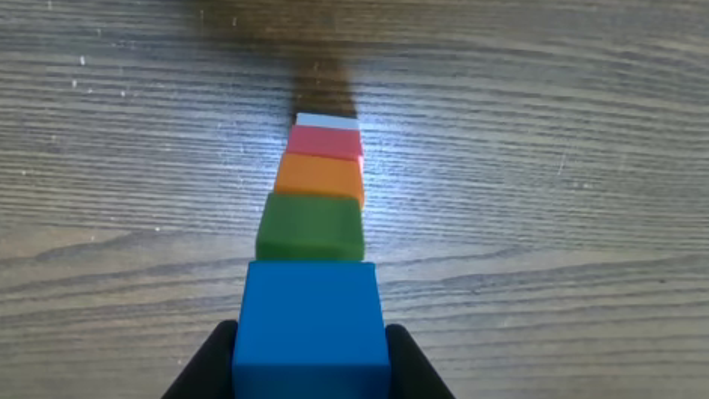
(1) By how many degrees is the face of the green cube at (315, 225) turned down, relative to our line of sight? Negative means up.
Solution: -55
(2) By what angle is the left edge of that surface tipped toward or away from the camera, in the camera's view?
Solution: toward by 4 deg
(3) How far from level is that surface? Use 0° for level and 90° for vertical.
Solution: 82 deg
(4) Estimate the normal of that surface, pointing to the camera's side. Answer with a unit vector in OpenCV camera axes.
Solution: [0.09, -0.84, -0.53]
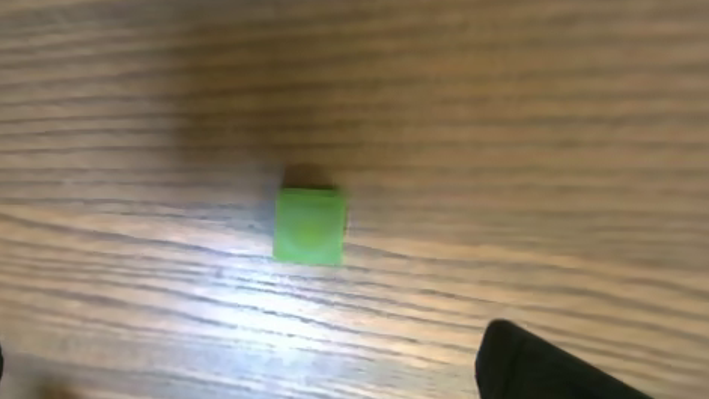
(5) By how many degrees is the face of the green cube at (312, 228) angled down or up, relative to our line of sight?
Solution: down by 7 deg
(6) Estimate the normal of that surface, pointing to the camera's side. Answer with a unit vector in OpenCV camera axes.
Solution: [0.09, 0.06, -0.99]
